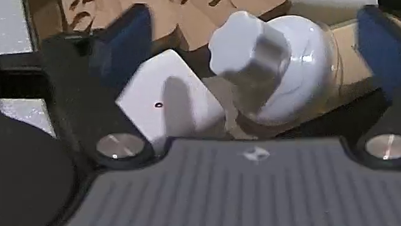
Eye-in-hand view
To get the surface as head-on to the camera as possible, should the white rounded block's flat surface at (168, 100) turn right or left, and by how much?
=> turn it 8 degrees left
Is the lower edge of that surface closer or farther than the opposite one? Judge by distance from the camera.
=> closer
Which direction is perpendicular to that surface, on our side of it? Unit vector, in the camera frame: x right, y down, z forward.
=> [0.18, -0.43, -0.89]
